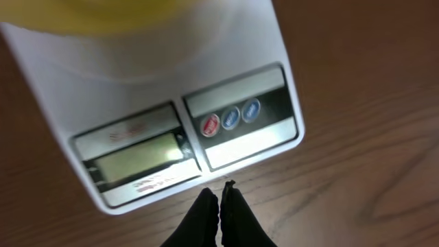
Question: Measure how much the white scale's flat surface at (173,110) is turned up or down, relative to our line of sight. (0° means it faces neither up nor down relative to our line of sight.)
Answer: 9 deg down.

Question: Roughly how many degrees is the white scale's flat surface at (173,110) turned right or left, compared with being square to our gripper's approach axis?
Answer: 9 deg right.

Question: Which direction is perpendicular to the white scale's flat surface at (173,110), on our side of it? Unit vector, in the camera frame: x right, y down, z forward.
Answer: x=0.14, y=0.22, z=-0.97

